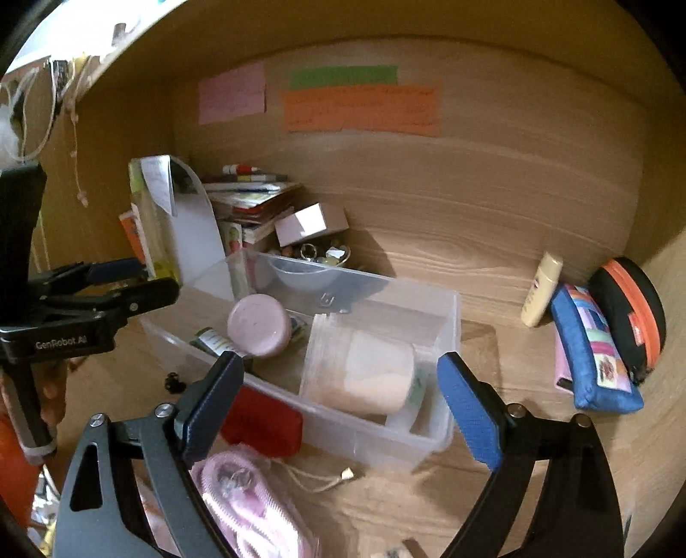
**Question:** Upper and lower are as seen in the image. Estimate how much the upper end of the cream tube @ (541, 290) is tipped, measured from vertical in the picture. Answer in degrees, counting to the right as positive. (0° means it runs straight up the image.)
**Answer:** 21

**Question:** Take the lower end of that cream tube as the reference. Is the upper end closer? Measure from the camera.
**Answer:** Yes.

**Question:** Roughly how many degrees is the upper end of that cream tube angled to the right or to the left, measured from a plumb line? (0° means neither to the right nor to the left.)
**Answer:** 2 degrees left.

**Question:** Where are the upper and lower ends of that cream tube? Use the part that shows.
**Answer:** (554, 254) and (527, 325)

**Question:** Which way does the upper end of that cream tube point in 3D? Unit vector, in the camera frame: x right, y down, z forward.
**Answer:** [-0.03, -0.85, -0.52]

